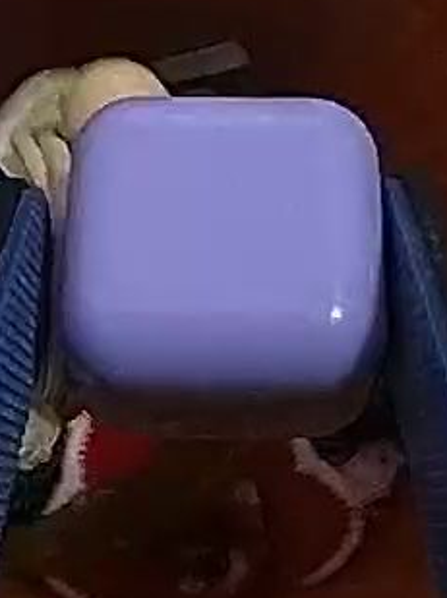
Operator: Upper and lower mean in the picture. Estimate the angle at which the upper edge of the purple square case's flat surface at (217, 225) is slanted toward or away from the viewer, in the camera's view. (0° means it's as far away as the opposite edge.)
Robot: away by 31 degrees
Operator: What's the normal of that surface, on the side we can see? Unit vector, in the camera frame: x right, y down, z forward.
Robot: x=0.02, y=-0.46, z=-0.89
